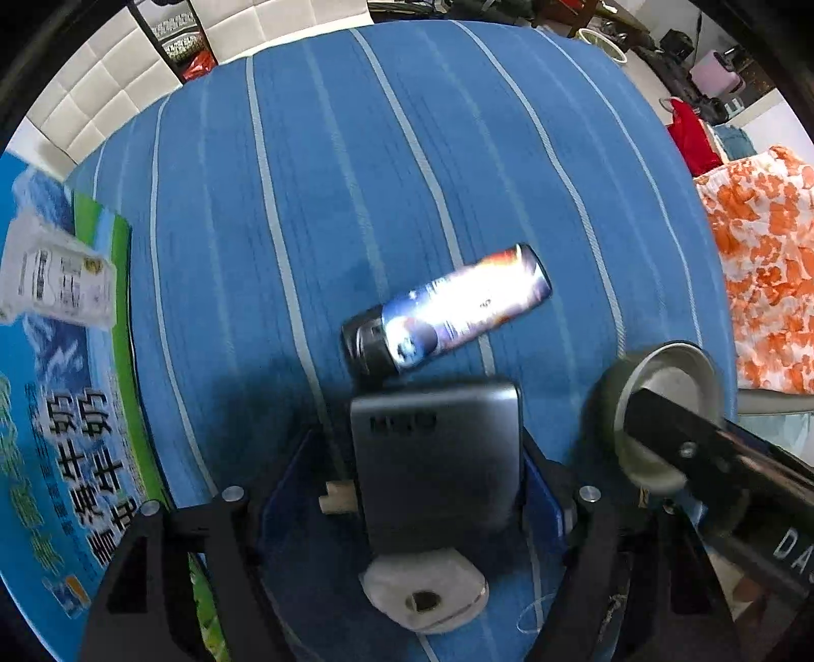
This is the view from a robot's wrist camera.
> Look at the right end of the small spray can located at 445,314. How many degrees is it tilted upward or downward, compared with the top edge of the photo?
25 degrees up
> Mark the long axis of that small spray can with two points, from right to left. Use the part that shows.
544,268 and 346,361
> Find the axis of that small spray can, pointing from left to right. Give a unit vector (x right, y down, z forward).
x=0.90, y=-0.43, z=0.07
